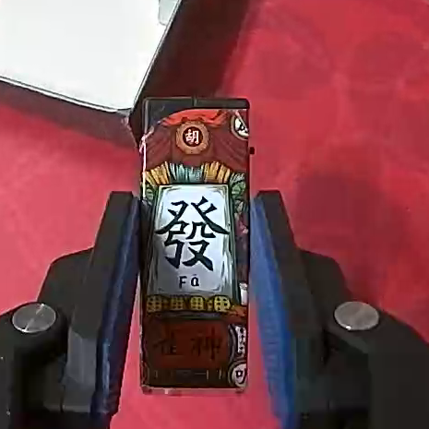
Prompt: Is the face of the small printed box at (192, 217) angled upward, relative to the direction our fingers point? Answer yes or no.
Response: yes

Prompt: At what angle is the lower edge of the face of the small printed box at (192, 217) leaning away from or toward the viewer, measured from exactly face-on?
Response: 6° toward

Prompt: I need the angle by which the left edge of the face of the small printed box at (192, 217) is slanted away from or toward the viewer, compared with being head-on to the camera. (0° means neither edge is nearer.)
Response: 0°

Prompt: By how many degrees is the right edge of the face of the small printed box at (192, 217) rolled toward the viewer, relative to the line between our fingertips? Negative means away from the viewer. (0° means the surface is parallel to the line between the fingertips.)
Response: 1

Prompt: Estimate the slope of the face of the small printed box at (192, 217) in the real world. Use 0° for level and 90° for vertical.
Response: 7°

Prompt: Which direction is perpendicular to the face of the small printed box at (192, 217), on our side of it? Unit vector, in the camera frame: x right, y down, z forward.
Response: (0.04, -0.11, -0.99)

